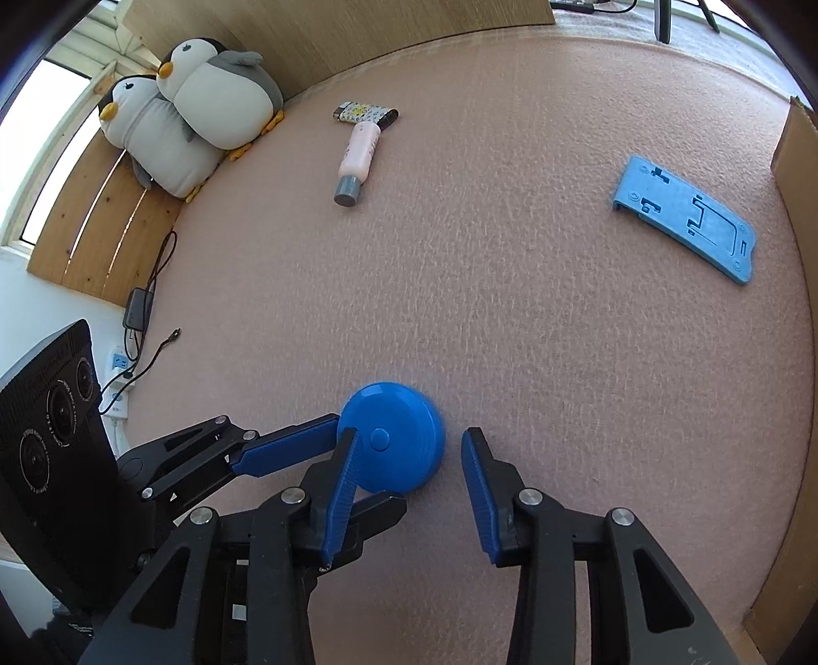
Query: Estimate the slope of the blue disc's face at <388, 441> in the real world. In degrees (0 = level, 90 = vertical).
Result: 8 degrees
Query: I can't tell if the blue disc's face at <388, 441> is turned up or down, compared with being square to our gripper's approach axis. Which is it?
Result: up
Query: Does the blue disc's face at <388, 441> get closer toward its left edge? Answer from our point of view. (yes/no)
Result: no
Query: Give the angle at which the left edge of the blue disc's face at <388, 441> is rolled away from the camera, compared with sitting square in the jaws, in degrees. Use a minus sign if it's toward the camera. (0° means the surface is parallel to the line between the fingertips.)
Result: 24
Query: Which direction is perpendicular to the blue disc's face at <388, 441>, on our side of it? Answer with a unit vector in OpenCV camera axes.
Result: x=-0.40, y=-0.15, z=-0.90
